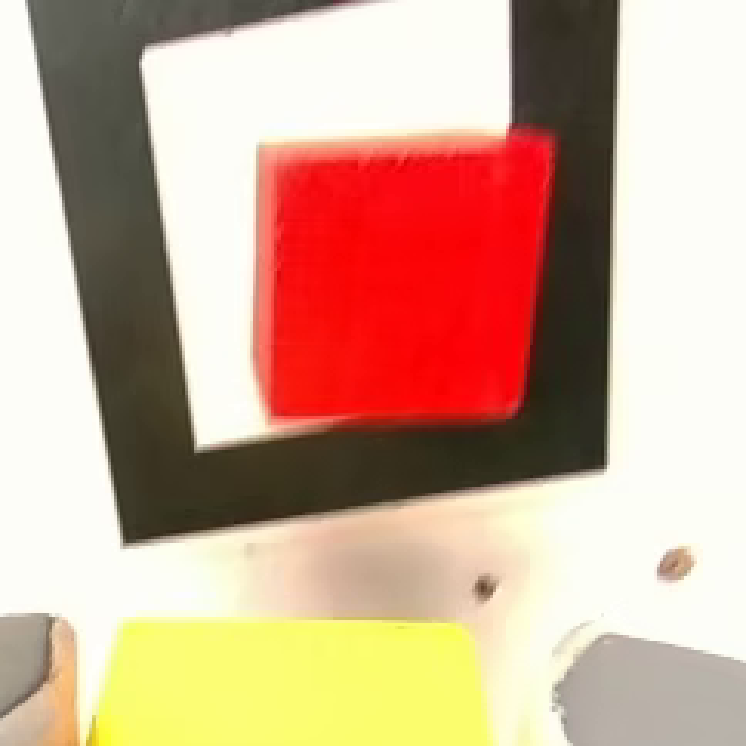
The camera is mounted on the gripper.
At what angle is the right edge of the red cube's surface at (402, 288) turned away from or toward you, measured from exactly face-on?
7° away
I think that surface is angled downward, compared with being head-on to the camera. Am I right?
yes
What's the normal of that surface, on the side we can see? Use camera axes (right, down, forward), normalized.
(0.10, 0.24, -0.97)
